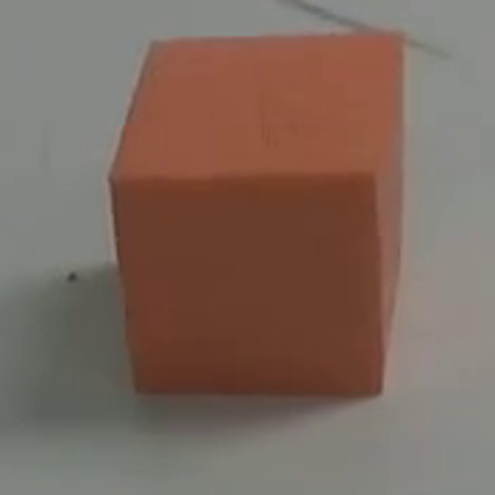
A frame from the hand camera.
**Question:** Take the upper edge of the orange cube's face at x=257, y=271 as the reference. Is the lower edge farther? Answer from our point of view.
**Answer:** Yes

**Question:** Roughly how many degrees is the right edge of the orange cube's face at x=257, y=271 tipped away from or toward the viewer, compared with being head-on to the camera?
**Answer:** 8° toward

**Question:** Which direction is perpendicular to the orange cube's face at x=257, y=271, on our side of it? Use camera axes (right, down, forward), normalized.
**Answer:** (-0.11, 0.58, -0.81)

